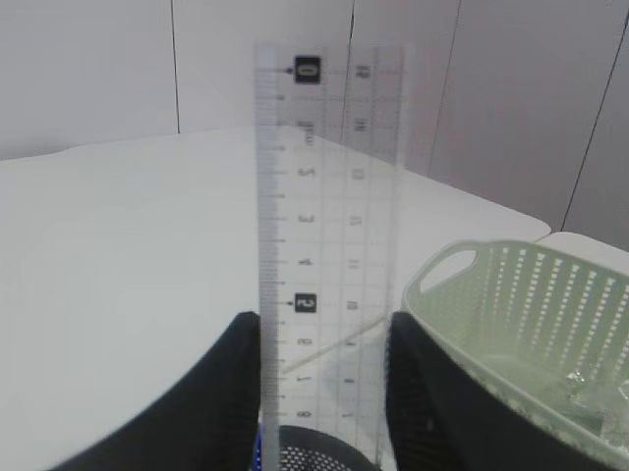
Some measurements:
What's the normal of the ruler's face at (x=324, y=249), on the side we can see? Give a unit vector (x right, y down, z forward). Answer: (0.07, 0.28, -0.96)
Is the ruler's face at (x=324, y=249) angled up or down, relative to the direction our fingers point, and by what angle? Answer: 7° up
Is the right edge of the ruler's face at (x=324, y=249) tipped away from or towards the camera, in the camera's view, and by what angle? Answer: 5° away
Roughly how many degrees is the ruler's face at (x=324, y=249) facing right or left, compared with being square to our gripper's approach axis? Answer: 4° right
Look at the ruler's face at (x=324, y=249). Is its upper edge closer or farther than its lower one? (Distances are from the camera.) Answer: Closer
